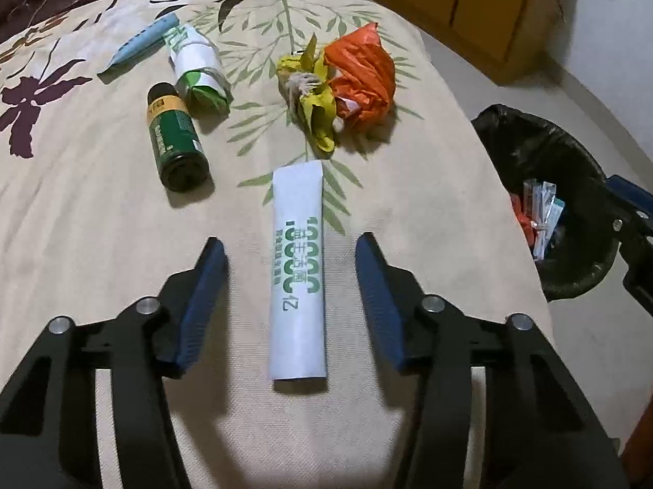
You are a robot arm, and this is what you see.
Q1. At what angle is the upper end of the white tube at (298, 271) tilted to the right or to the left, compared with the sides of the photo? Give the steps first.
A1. Ends: upper (298, 160); lower (297, 380)
Result: 0 degrees

